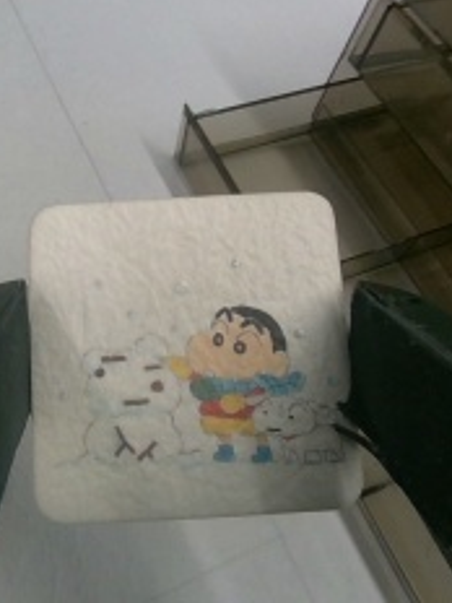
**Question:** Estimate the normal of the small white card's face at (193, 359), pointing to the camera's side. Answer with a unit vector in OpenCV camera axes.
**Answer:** x=0.13, y=-0.13, z=-0.98

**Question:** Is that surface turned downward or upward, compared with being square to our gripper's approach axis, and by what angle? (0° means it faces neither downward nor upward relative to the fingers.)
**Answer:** 27° up

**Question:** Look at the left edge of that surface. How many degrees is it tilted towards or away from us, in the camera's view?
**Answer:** 4° towards

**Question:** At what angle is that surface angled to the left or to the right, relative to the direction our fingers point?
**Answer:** 2° left

